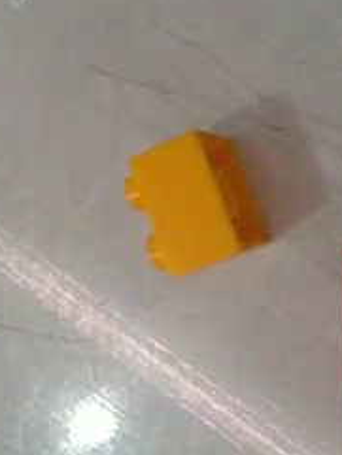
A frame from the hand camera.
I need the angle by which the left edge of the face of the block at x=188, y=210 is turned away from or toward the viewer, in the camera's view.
away from the viewer by 19 degrees
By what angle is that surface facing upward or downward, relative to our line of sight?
downward by 2 degrees
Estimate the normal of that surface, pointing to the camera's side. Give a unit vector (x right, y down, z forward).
(-0.35, 0.05, -0.94)
